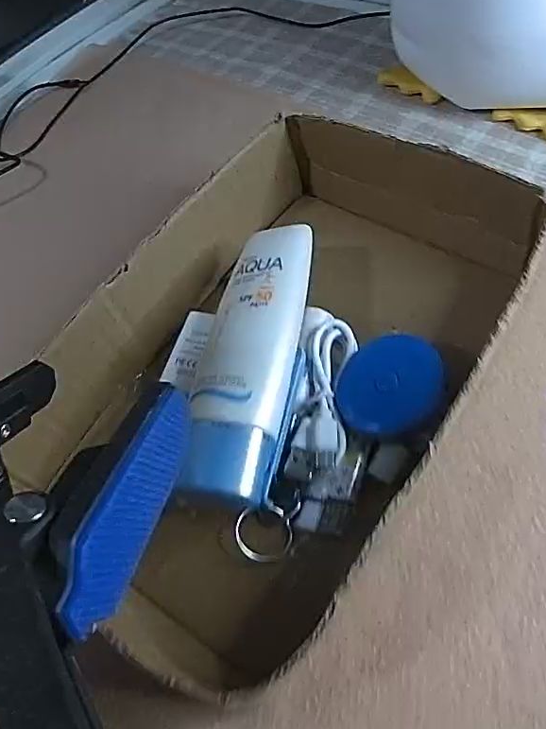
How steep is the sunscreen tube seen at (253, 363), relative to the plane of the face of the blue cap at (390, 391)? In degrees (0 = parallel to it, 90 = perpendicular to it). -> 4 degrees.
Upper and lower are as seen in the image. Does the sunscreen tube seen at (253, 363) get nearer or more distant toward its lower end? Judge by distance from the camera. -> Nearer.
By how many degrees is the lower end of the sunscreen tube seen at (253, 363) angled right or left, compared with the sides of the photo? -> 12 degrees left.
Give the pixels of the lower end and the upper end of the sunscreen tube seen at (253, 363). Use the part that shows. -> (224, 506) and (286, 220)
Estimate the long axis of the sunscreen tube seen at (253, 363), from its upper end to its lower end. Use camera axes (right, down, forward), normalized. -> x=-0.18, y=0.87, z=-0.45
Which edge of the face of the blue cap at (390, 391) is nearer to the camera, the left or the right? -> The right edge.
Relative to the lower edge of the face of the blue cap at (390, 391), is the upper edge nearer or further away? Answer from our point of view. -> Further away.
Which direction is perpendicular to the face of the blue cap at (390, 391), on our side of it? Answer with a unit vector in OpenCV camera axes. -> x=-0.47, y=-0.41, z=-0.78
